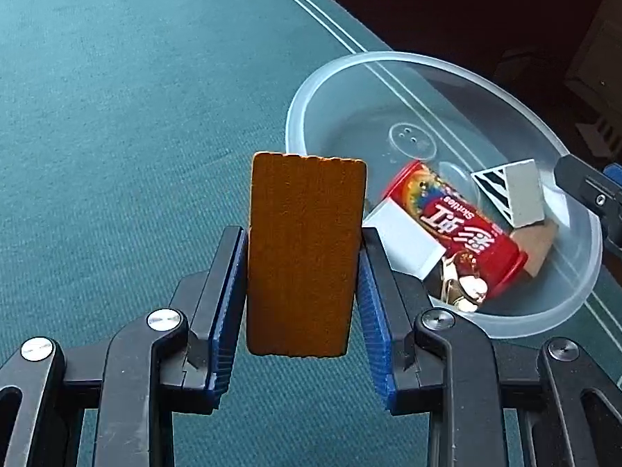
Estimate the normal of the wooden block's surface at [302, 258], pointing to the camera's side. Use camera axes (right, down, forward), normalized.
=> [0.02, 0.27, -0.96]
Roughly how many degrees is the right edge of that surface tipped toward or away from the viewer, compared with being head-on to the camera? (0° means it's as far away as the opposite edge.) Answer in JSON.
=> {"direction": "none", "degrees": 0}
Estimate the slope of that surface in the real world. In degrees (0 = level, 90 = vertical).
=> 50°
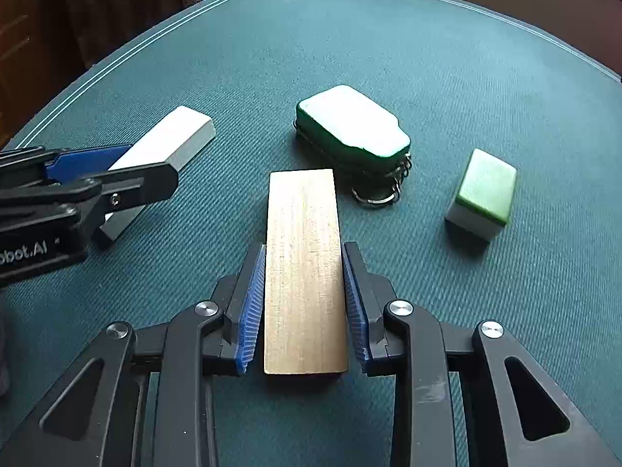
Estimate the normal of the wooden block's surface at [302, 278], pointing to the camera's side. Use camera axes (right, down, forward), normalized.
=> [-0.02, -0.48, -0.88]
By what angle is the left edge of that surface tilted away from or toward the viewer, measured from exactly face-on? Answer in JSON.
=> {"direction": "away", "degrees": 3}
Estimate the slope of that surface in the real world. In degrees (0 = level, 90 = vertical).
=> 0°
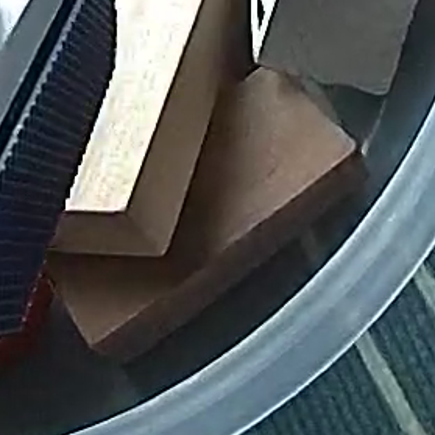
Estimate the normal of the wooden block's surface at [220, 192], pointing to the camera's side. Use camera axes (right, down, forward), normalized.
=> [-0.24, -0.35, -0.90]
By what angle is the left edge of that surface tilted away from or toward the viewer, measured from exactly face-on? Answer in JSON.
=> {"direction": "away", "degrees": 15}
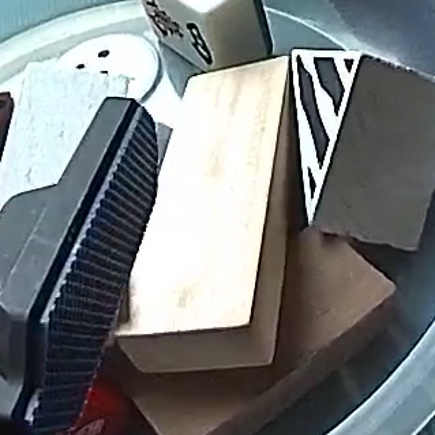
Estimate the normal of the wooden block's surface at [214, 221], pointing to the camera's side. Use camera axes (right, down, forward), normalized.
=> [-0.37, -0.67, -0.64]
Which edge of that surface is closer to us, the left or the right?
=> the right edge
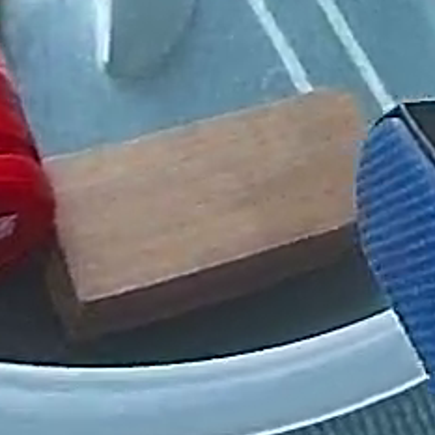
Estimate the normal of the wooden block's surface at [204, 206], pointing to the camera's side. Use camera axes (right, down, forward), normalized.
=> [0.19, -0.56, -0.81]
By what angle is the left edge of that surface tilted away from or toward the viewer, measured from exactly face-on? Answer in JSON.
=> {"direction": "toward", "degrees": 13}
